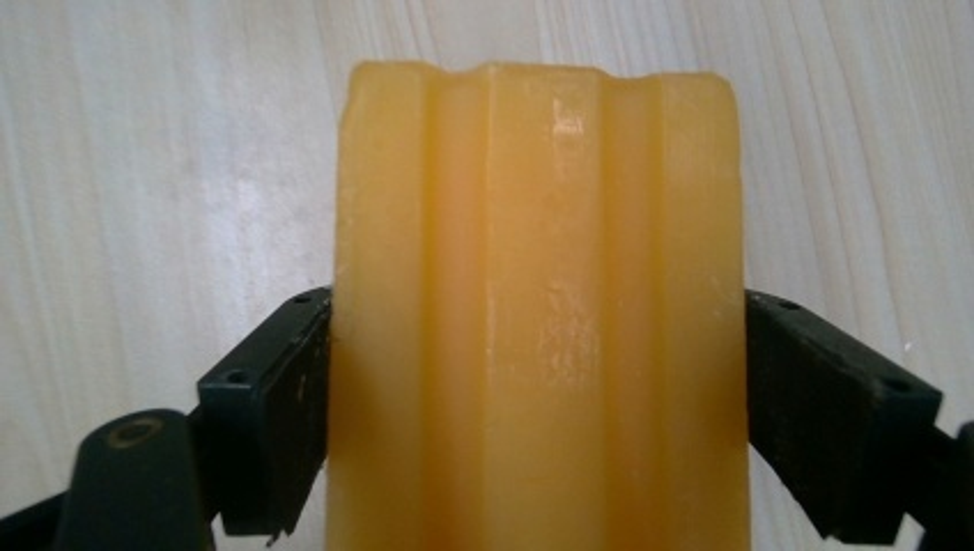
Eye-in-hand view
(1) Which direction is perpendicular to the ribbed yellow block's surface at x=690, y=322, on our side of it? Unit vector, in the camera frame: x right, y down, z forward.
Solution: [0.00, -0.03, -1.00]
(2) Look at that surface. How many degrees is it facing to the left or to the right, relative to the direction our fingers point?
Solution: To the left by 1 degree.
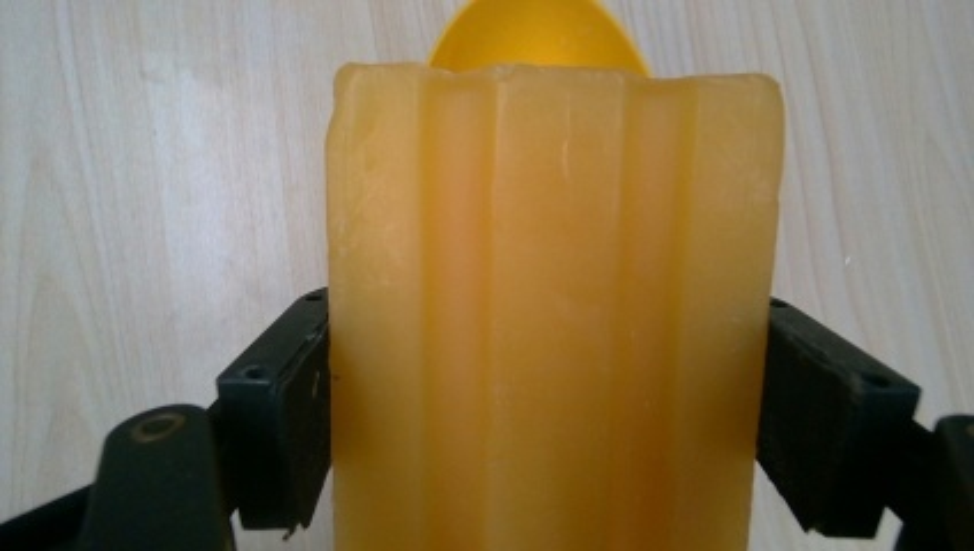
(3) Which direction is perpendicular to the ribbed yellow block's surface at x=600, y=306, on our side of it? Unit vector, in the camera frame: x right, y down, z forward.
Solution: [0.07, 0.10, -0.99]
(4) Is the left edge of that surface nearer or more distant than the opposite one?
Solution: Nearer.
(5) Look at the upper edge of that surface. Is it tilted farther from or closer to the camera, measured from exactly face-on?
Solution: Closer to the camera.
